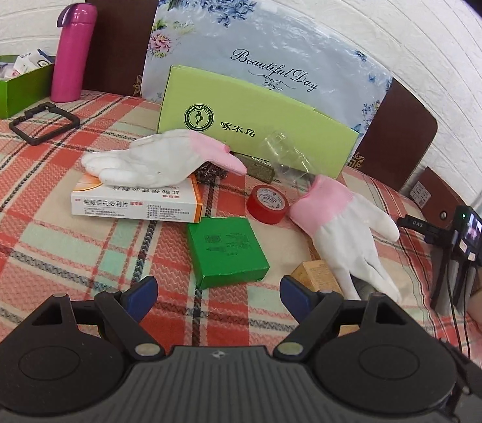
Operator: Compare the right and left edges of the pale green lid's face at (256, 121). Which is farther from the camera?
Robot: right
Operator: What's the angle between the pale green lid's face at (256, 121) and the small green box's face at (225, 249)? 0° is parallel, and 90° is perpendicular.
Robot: 84 degrees
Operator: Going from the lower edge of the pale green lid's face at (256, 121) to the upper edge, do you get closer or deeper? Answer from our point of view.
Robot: closer
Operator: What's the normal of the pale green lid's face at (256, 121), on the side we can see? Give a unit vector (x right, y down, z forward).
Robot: x=0.15, y=0.61, z=-0.78
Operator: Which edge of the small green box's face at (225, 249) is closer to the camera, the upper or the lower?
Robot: lower
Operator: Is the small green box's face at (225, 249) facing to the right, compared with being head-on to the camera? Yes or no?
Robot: yes
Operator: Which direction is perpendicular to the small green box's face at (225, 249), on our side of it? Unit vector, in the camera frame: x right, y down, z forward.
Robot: x=0.31, y=-0.72, z=-0.63
